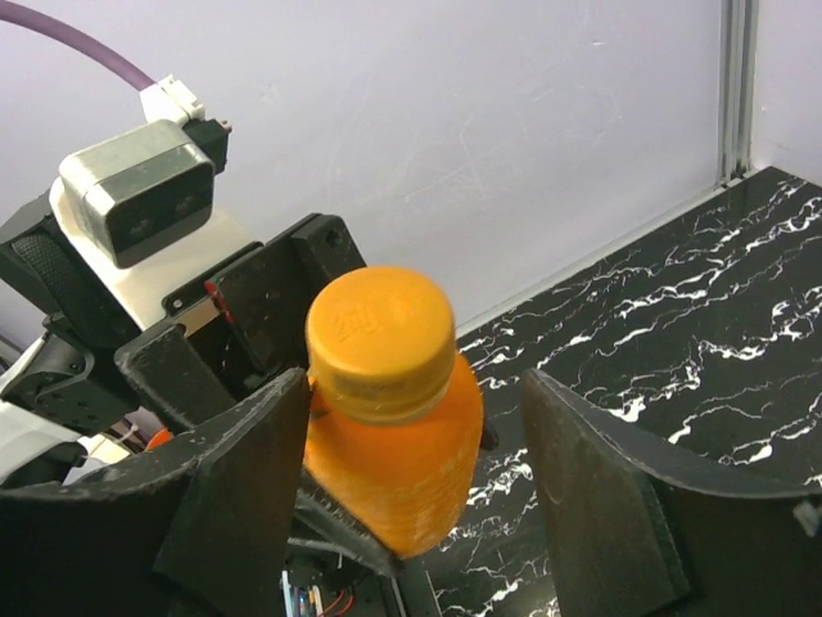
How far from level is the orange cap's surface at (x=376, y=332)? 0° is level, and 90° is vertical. 22°.
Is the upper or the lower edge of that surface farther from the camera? The upper edge.
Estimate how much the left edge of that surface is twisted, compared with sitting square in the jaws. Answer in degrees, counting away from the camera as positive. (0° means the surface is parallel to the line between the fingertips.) 1
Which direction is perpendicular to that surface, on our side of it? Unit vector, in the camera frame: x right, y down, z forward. [-0.04, -0.61, -0.79]
